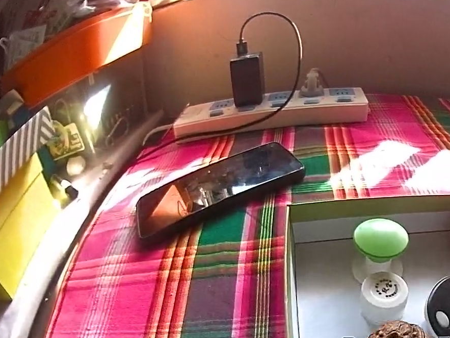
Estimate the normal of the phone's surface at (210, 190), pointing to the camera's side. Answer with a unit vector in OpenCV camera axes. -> (-0.23, -0.85, -0.48)
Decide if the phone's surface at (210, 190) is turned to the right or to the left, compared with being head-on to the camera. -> left
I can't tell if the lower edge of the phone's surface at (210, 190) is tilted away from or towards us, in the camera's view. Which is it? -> towards
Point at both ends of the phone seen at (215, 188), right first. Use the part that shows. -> (301, 157) and (134, 227)
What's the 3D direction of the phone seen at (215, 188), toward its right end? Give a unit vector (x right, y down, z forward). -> (0.94, -0.32, 0.12)
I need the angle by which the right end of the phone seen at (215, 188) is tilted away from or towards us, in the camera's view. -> away by 5°
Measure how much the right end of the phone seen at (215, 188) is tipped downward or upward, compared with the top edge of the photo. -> up by 23°
